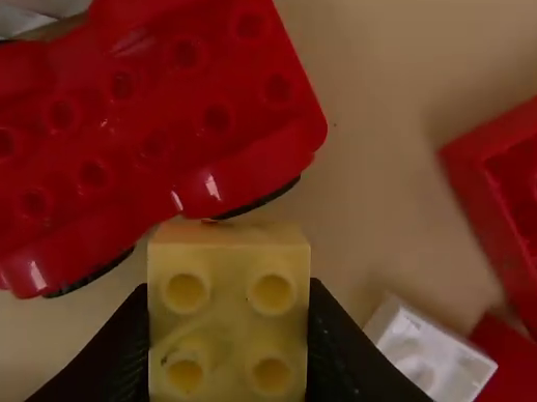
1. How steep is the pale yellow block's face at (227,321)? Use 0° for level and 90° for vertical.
10 deg
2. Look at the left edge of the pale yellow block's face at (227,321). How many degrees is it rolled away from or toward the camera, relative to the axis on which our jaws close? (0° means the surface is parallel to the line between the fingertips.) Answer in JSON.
{"direction": "toward", "degrees": 2}
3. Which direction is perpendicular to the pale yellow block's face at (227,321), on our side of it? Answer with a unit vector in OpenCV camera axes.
[0.13, 0.06, -0.99]
